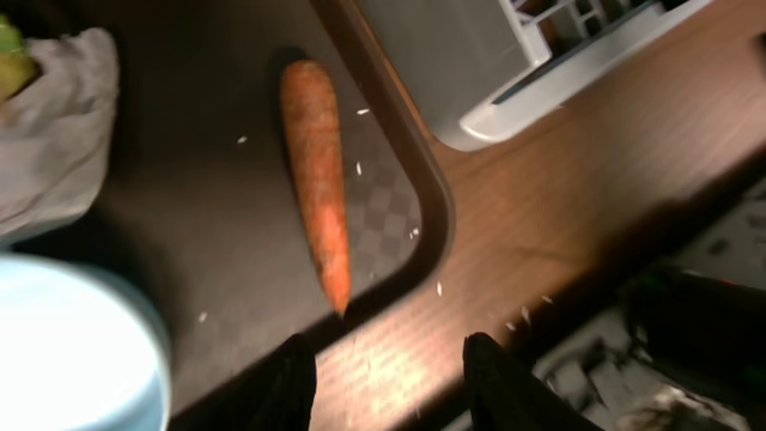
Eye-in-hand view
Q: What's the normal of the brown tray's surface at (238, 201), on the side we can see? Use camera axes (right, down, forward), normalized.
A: (0.23, 0.07, -0.97)
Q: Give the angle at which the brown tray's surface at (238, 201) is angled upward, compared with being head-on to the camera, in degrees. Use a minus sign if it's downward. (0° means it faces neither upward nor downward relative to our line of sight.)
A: -2
